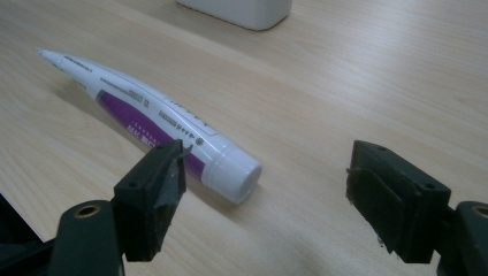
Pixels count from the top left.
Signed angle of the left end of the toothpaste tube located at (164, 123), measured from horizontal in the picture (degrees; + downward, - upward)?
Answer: -33
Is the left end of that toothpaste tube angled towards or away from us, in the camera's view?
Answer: away from us
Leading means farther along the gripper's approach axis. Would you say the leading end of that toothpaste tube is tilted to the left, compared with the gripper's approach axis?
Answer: yes
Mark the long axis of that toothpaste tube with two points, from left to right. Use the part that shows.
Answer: (44, 44) and (257, 184)
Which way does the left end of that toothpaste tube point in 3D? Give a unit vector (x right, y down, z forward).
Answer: x=-0.81, y=-0.48, z=0.35
